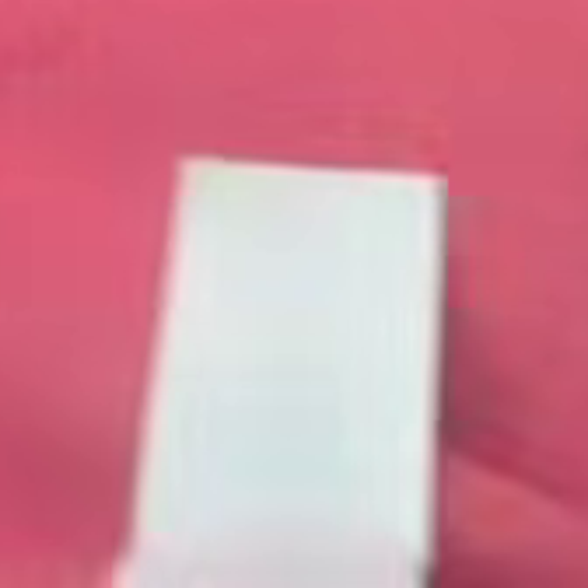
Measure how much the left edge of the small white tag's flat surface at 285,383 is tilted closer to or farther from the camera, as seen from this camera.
Farther by 10°
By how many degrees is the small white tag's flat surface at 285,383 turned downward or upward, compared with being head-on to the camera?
Up by 15°
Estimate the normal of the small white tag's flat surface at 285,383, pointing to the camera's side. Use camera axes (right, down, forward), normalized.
x=-0.16, y=-0.29, z=-0.94
